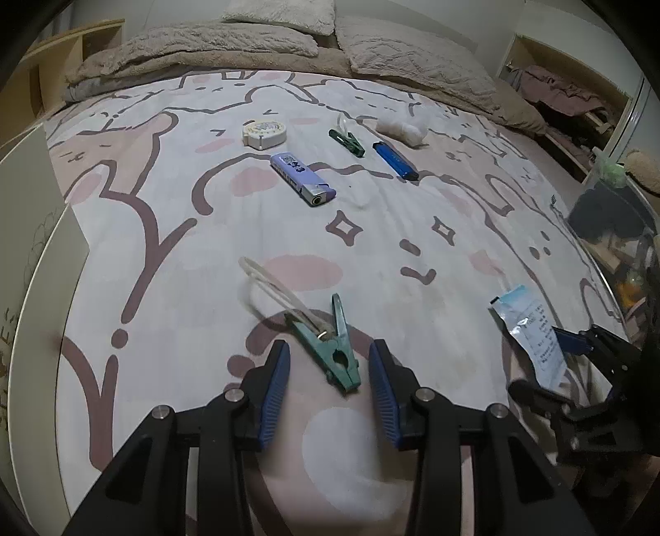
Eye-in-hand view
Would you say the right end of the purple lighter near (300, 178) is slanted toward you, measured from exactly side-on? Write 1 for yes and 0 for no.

1

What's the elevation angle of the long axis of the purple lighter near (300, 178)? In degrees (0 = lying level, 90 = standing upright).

1 degree

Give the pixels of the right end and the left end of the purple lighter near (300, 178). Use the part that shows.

(328, 204) and (272, 154)

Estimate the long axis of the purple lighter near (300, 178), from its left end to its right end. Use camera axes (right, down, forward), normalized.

(0.60, 0.70, -0.39)

